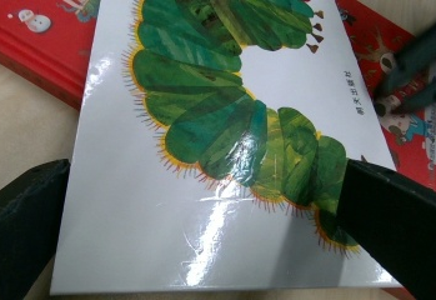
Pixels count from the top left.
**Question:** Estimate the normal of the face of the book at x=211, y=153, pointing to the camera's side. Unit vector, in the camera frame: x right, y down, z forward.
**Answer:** (0.36, -0.39, -0.85)

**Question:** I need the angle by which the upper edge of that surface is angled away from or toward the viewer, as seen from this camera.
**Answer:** Away from the viewer by 24 degrees

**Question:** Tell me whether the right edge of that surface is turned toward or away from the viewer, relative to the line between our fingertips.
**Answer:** Away from the viewer

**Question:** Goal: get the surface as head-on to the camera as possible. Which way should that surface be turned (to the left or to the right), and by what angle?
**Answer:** Turn it to the left by 21 degrees

